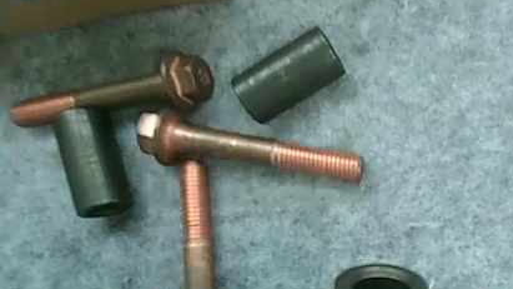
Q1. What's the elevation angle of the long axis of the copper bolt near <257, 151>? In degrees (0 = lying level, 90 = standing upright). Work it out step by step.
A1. Ends: right <363, 168>; left <137, 132>
Axis, left to right (right, down, forward): (0.93, 0.13, -0.35)
Up: (-0.38, -0.18, -0.91)
Result: 3°.

